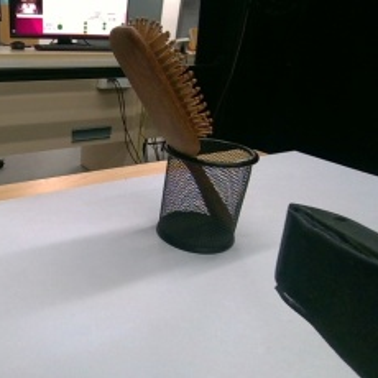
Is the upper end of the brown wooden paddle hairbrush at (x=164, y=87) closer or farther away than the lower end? Closer
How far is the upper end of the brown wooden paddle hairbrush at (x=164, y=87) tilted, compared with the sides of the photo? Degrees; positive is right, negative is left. -27
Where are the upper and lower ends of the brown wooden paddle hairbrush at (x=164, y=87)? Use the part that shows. (x=129, y=18) and (x=198, y=153)
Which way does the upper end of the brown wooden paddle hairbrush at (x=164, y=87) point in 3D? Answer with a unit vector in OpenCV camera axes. (-0.40, -0.76, -0.51)
